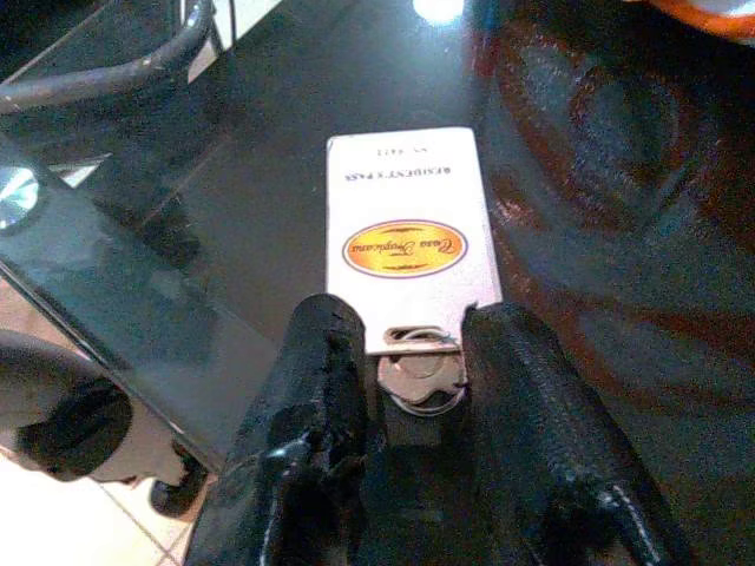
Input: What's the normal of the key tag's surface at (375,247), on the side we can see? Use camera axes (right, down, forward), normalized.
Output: x=-0.04, y=-0.50, z=-0.86
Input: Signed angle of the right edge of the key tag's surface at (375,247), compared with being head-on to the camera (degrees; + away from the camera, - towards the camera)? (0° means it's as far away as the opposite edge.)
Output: -3
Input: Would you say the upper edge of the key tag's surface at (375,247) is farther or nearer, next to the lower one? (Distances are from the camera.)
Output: Farther.
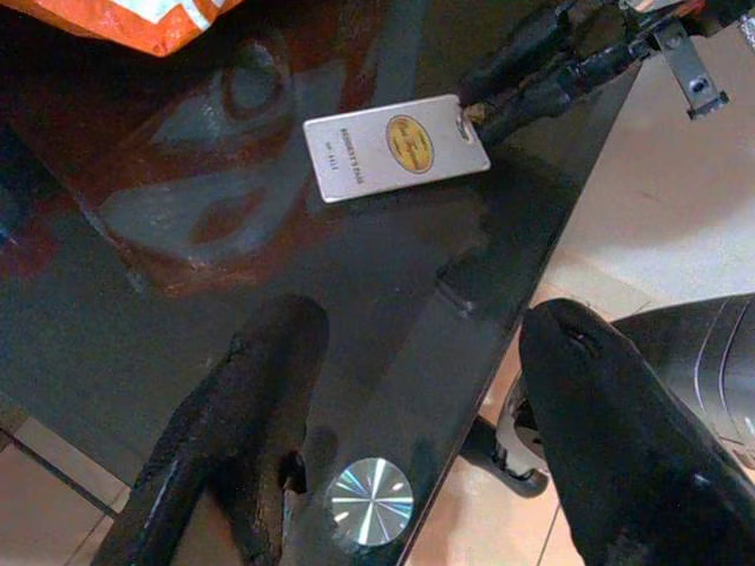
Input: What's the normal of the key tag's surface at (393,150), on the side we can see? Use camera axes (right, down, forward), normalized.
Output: x=0.05, y=-0.33, z=-0.94
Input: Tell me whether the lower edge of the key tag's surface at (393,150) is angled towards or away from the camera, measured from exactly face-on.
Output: Towards.
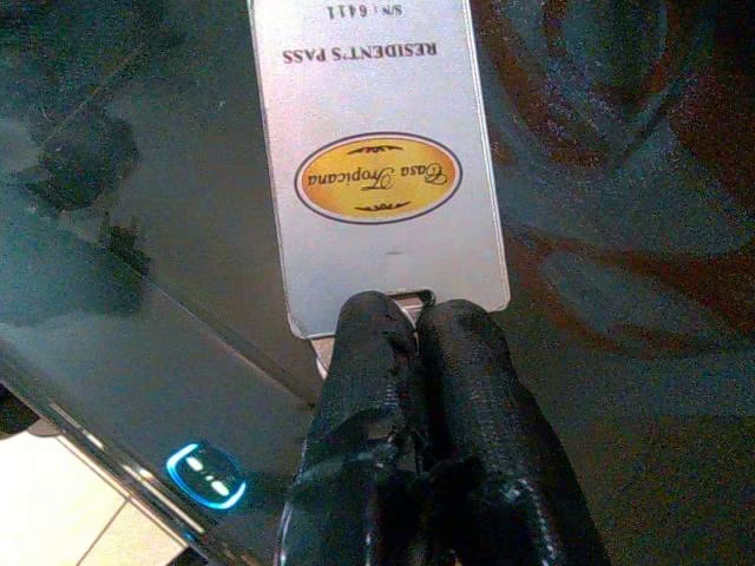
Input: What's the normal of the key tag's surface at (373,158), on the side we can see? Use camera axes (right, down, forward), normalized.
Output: x=0.10, y=-0.07, z=-0.99
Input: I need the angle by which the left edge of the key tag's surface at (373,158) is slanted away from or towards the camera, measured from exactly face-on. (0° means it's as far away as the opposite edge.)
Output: 6 degrees towards.
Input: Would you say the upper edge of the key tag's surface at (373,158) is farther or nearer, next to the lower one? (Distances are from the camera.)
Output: Farther.
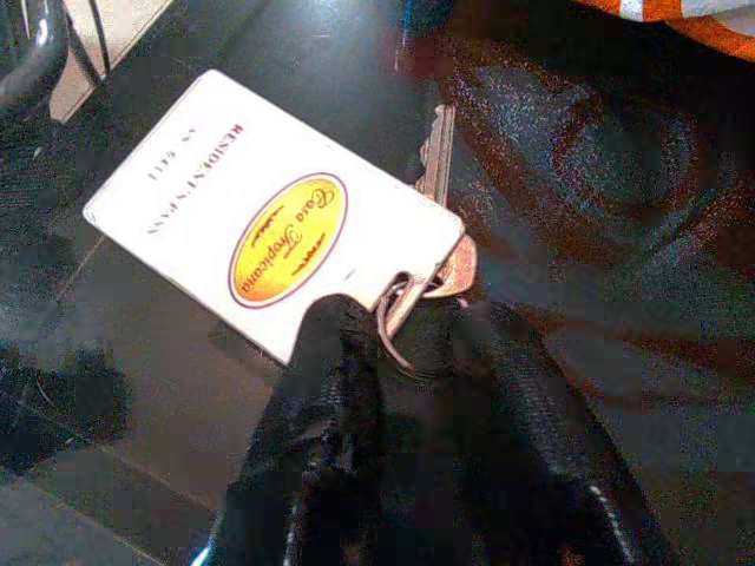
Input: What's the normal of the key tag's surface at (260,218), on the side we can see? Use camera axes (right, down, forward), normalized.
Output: x=-0.06, y=-0.36, z=-0.93
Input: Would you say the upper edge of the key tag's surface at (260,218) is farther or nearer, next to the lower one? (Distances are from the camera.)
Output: Farther.
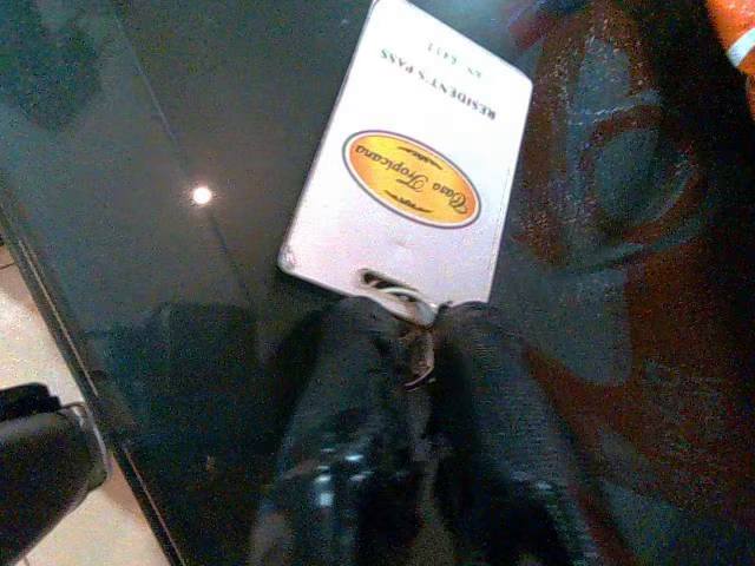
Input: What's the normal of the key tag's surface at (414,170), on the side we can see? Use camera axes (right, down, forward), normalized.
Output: x=0.38, y=-0.24, z=-0.89
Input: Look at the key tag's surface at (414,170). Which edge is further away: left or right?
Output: Right.
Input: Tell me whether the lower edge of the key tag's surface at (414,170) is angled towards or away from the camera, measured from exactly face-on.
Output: Towards.
